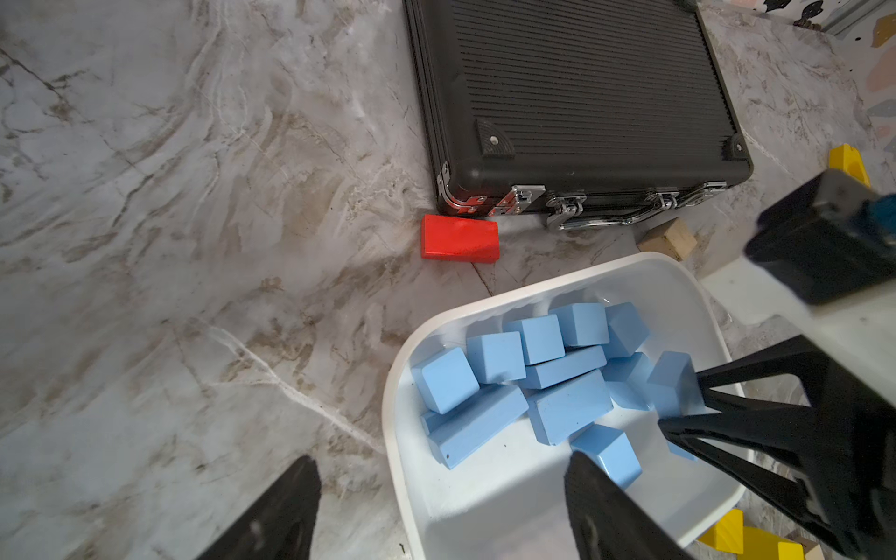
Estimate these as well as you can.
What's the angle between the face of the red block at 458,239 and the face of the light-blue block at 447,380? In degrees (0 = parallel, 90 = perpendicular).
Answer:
3 deg.
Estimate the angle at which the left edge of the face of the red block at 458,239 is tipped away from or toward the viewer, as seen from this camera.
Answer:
20 deg toward.
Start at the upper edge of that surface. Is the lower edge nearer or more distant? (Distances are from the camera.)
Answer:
Nearer.
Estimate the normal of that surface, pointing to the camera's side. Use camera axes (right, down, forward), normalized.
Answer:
x=0.29, y=-0.17, z=-0.94
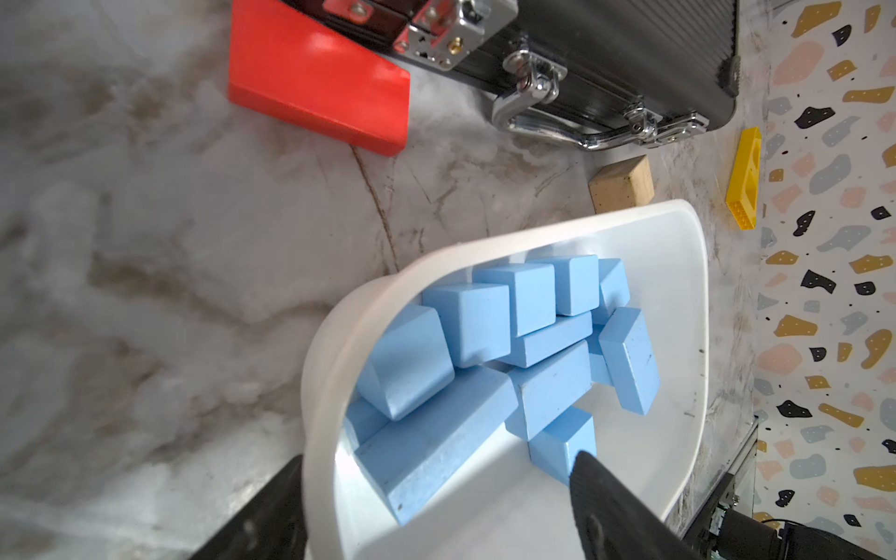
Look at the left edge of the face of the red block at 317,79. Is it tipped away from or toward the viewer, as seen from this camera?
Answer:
Toward.
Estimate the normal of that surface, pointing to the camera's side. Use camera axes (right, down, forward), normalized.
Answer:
x=0.58, y=0.10, z=-0.81
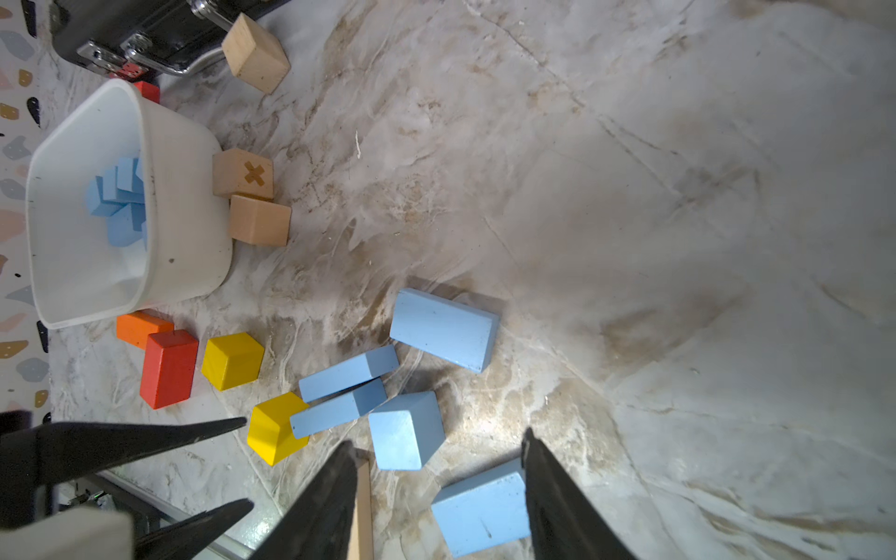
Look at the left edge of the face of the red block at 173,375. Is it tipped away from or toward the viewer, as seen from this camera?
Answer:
Toward.
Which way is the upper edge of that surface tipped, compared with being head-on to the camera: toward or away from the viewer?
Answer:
Toward.
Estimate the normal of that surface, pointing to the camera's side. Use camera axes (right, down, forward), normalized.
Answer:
x=0.85, y=0.32, z=-0.41
